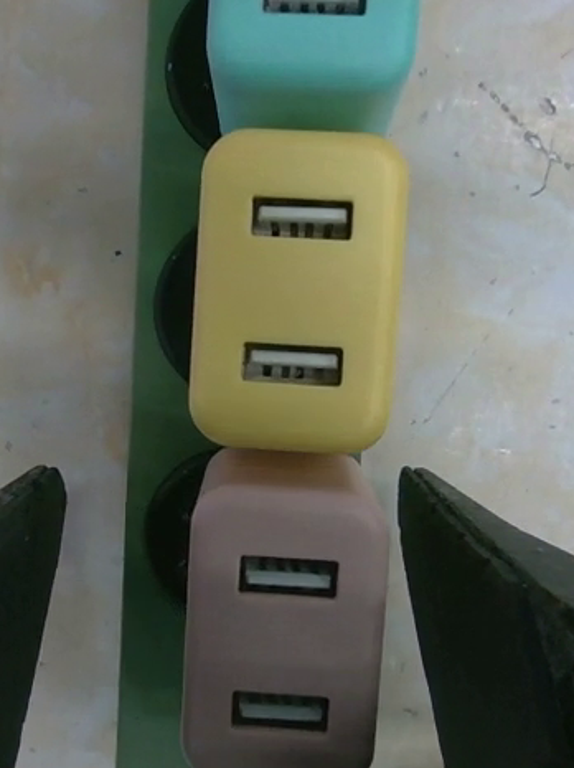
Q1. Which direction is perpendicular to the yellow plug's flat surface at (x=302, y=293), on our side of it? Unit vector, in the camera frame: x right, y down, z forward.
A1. x=0.00, y=0.05, z=-1.00

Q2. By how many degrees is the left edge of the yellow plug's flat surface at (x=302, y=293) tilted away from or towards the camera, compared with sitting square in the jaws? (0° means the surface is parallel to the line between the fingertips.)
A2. 5 degrees away from the camera

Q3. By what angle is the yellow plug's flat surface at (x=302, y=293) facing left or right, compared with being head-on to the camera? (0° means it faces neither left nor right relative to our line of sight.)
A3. 1 degree right

